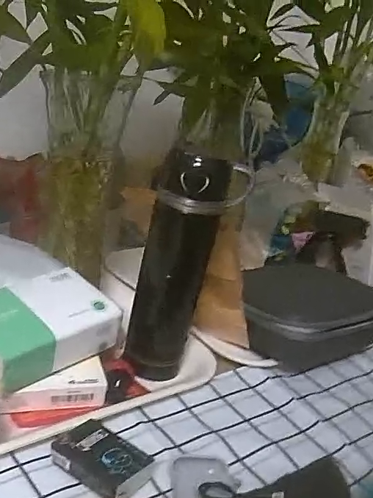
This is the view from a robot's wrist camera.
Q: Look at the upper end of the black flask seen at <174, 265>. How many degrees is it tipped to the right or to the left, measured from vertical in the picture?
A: To the right by 13°.
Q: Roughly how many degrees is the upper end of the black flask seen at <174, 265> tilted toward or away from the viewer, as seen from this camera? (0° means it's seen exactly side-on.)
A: Toward the viewer by 24°.
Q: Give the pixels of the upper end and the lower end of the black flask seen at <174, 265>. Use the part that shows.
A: <201, 153> and <147, 379>
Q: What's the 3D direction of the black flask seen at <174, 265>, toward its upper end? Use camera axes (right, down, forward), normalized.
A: (0.23, -0.91, -0.35)
